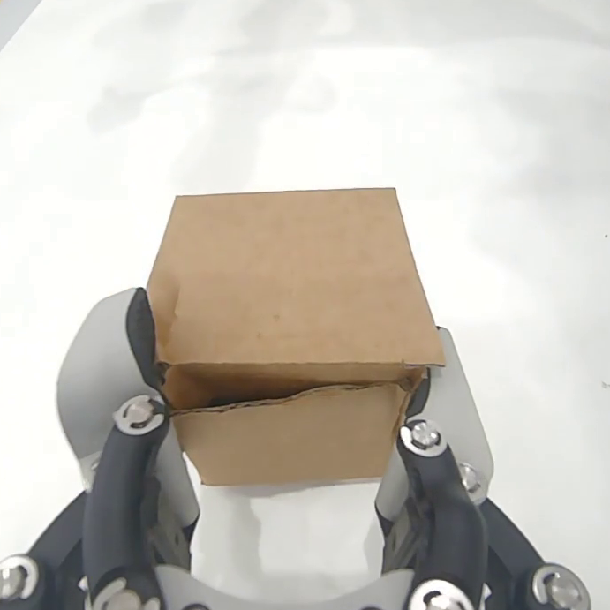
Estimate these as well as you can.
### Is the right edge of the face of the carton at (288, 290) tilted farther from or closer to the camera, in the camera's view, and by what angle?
4° closer

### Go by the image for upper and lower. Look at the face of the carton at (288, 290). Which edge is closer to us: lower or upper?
lower

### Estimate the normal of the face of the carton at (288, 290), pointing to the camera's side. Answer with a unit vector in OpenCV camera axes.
x=-0.02, y=-0.68, z=-0.73

